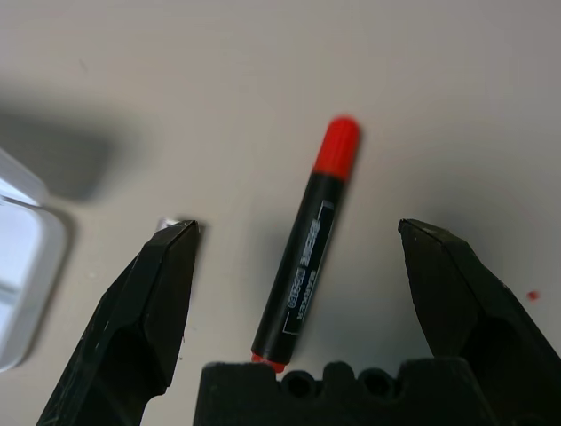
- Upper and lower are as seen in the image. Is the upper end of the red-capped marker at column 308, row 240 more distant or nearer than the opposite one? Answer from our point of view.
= More distant.
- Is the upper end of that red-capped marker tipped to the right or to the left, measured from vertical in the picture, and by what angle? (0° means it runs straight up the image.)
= 18 degrees right.
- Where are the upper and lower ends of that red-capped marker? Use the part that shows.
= column 347, row 116 and column 266, row 368
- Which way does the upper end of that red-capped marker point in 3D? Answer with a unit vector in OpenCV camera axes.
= (0.32, -0.93, 0.17)
